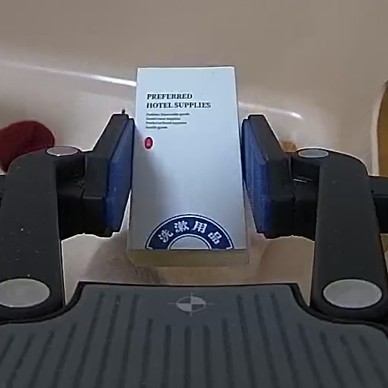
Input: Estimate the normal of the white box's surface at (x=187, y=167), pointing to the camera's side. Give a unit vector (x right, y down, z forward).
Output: (-0.03, -0.38, -0.92)
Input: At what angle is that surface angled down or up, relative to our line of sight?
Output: 25 deg up
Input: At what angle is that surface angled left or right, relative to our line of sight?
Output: 3 deg left
